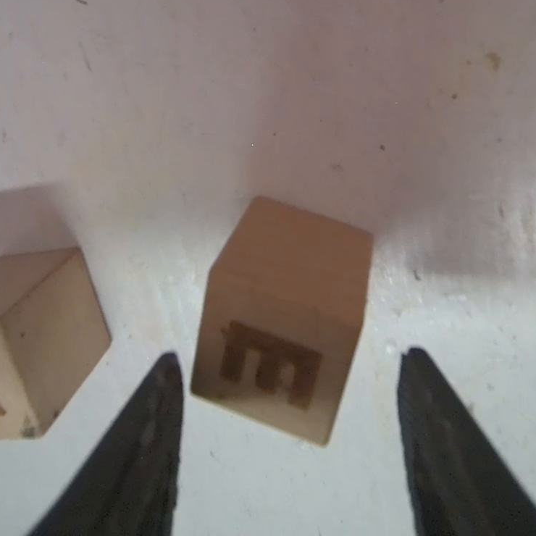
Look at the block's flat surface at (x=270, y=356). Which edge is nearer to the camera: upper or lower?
upper
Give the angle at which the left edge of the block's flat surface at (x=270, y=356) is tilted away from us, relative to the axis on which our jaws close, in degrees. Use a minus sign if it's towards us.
9
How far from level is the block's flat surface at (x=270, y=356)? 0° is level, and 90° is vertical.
6 degrees
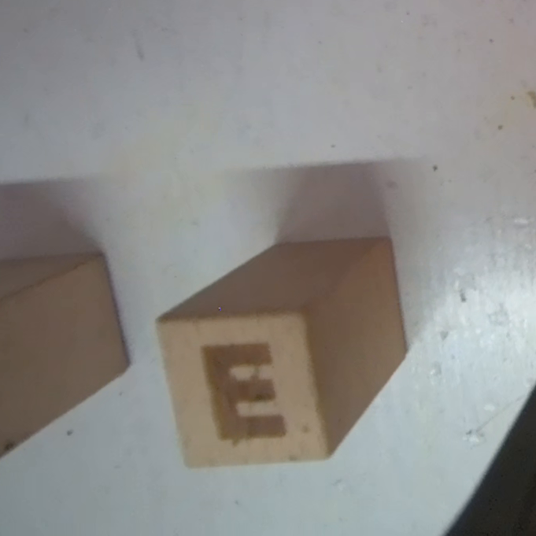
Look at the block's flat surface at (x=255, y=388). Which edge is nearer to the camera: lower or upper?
upper
